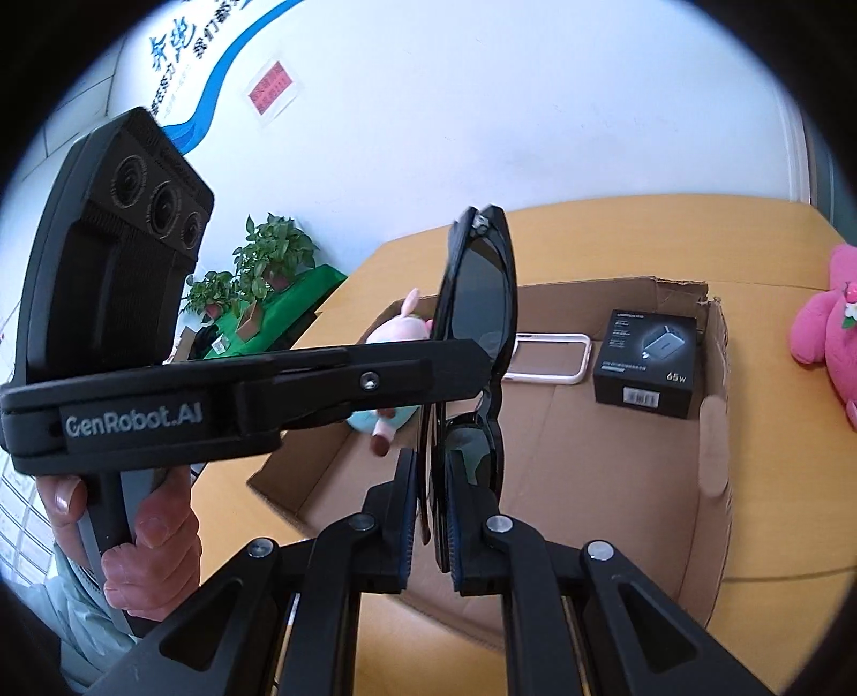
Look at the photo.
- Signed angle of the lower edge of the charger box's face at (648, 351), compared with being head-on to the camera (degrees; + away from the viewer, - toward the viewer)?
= -44
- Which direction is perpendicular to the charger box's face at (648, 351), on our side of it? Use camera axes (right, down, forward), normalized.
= [-0.45, -0.70, -0.56]
